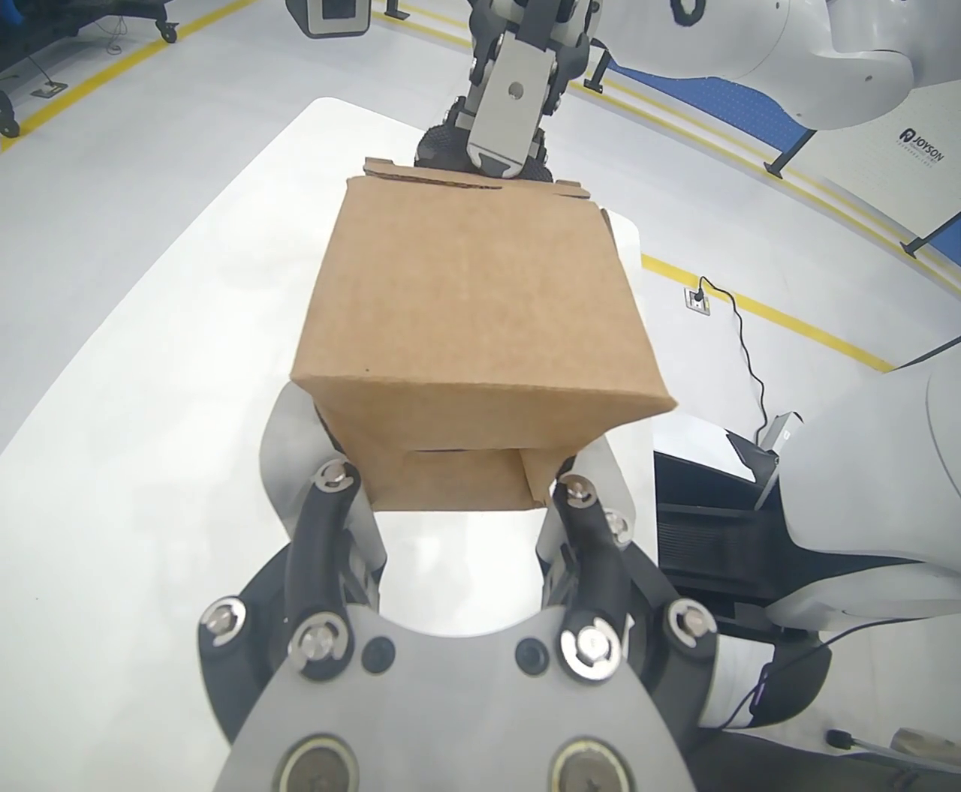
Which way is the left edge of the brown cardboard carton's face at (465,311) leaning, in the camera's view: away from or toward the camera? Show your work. Normal (right, down, forward): x=0.15, y=-0.60, z=-0.79
Result: Toward the camera.
